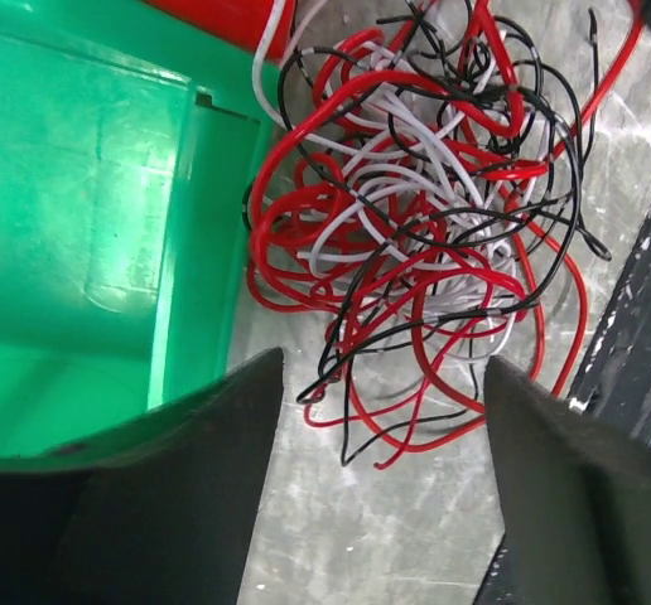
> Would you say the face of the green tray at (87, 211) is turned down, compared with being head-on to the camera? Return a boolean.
True
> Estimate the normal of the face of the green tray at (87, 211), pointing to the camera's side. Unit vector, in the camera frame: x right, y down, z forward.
[0.12, 0.31, -0.94]
